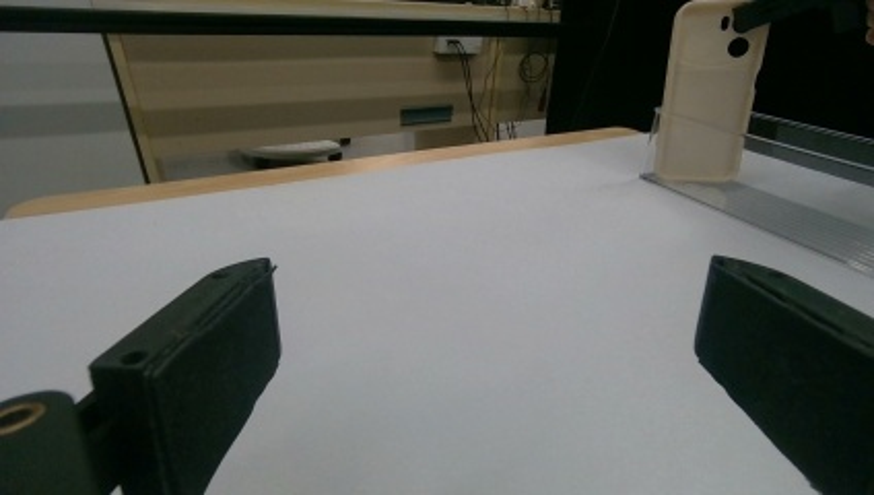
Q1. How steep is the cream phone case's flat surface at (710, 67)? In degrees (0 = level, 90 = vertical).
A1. 82°

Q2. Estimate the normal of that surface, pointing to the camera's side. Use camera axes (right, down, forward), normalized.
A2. [-0.27, 0.35, -0.90]

